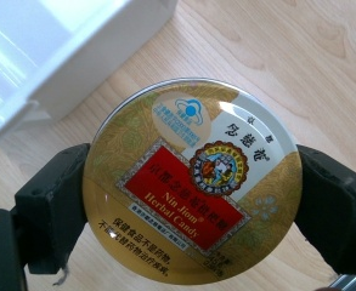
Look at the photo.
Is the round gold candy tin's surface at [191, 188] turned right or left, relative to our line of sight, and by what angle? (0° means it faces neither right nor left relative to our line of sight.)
Right by 7 deg
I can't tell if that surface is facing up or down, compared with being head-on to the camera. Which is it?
Down
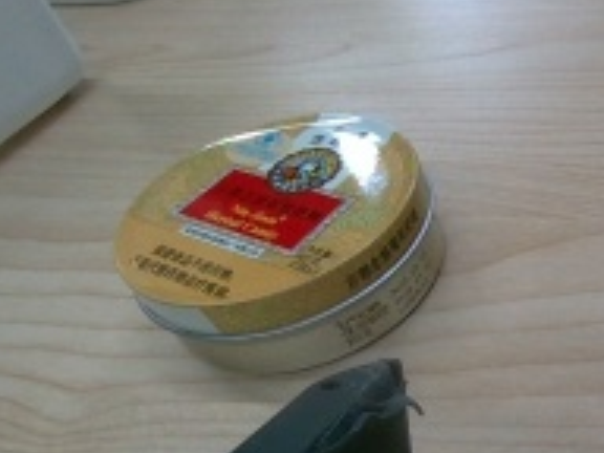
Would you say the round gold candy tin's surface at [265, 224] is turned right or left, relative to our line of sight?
Left
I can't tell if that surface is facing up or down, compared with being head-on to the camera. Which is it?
Up
